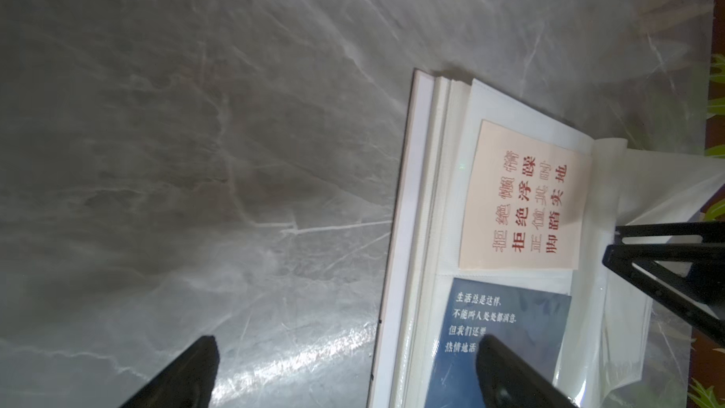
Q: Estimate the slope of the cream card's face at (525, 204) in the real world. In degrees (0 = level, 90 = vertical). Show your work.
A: Normal (right, down, forward): x=0.47, y=0.05, z=-0.88
Up: x=0.46, y=0.07, z=-0.88
Result: 1°
